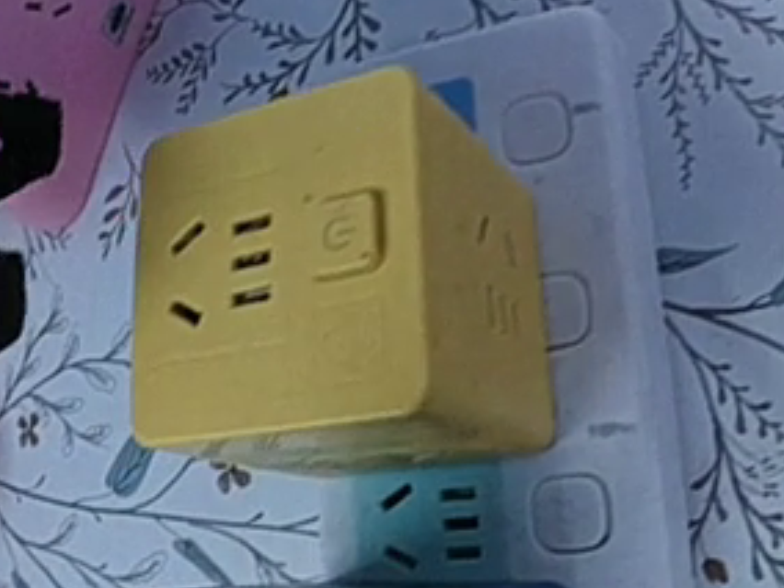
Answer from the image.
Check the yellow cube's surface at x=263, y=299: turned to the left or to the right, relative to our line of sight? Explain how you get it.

Normal (right, down, forward): x=-0.47, y=-0.24, z=-0.85
Result: left

